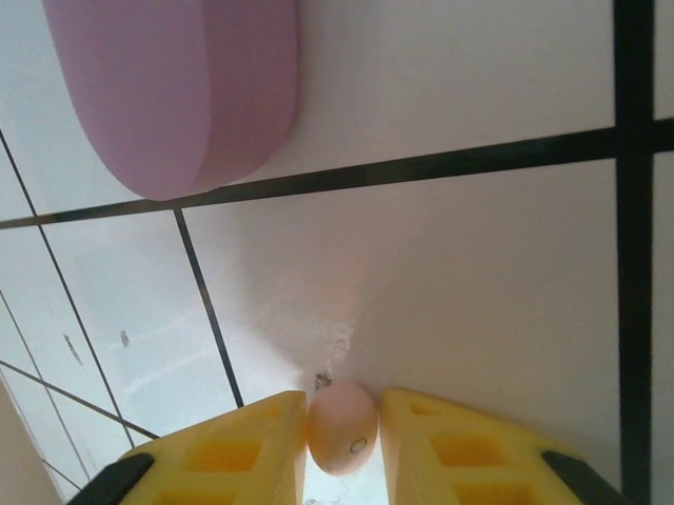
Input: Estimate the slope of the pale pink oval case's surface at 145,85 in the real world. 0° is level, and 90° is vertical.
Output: 4 degrees.
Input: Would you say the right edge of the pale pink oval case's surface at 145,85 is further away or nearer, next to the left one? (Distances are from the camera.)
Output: Nearer.
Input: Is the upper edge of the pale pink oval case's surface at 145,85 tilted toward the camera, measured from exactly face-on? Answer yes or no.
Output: Yes.
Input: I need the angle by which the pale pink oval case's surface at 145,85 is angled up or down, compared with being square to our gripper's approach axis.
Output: 0 degrees.
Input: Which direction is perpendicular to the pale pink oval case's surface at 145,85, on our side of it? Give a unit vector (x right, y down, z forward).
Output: (-0.52, 0.39, -0.76)
